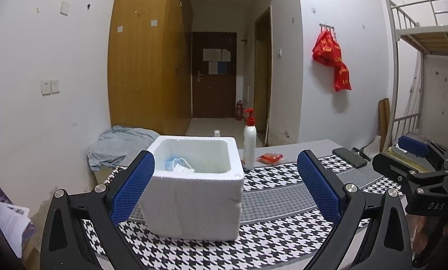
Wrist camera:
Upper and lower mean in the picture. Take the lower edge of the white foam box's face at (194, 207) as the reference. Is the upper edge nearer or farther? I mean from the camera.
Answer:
Nearer
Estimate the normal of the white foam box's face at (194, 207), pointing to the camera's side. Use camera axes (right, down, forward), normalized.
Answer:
(0.04, 0.34, -0.94)
